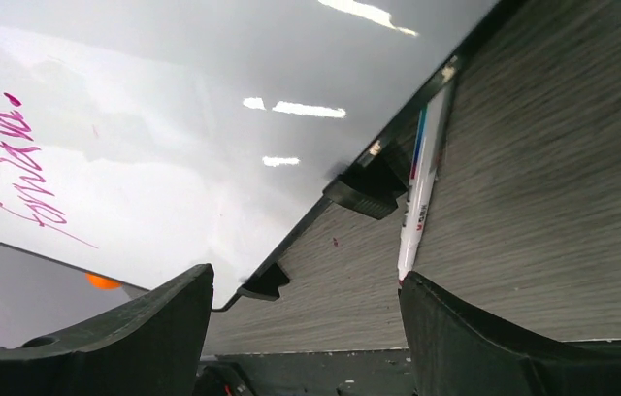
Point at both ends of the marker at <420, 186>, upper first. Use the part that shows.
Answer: <440, 80> and <401, 285>
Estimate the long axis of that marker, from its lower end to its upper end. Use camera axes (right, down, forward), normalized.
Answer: [-0.03, -0.80, -0.60]
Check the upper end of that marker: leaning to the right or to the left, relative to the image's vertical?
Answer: To the right
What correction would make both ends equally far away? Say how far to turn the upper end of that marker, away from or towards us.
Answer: Turn it away from us by 37°
